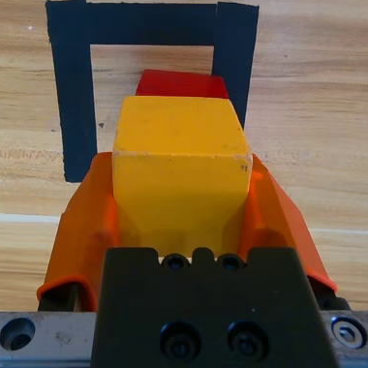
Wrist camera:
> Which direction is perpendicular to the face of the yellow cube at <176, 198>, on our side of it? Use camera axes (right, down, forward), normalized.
x=0.07, y=0.53, z=-0.84
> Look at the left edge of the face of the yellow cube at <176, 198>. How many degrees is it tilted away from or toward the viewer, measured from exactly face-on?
4° toward the viewer
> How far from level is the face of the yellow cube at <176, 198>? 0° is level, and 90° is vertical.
4°
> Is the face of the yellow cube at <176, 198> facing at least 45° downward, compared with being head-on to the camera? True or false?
false
